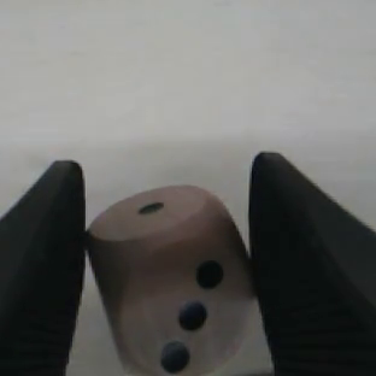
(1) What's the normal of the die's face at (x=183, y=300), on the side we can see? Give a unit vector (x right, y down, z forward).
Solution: [0.40, 0.17, -0.90]
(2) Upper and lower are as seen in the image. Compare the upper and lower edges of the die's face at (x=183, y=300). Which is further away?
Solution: the lower edge
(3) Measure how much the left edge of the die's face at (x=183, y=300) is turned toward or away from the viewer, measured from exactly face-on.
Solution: 24° toward the viewer
